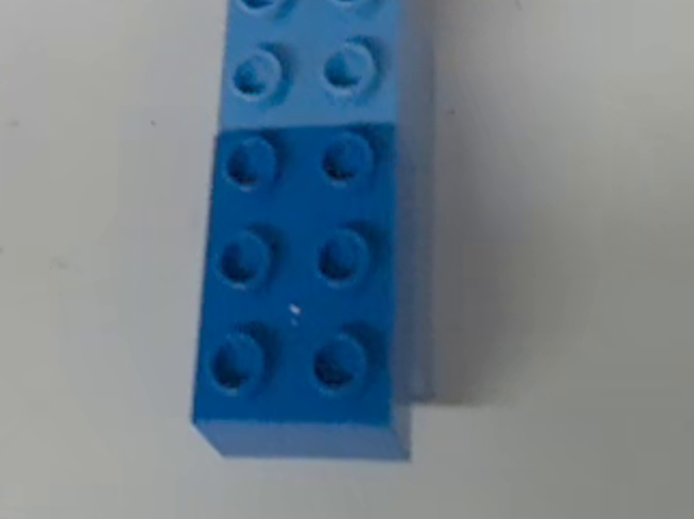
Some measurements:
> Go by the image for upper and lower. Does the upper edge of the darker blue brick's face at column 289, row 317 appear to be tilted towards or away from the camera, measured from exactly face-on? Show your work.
Normal (right, down, forward): [-0.17, -0.18, -0.97]
Result: Away.
